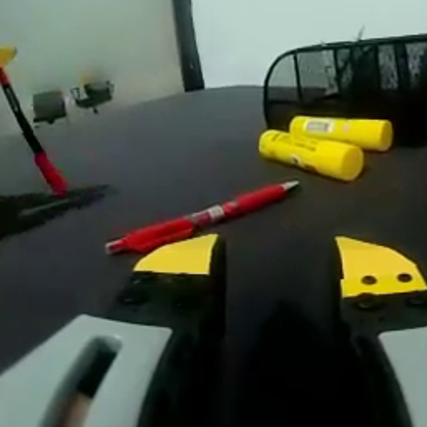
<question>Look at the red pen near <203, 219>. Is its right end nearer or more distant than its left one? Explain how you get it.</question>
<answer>Ends: right <297, 182>; left <106, 251>
Axis, left to right (right, down, forward): (0.90, -0.35, 0.28)
Result: More distant</answer>
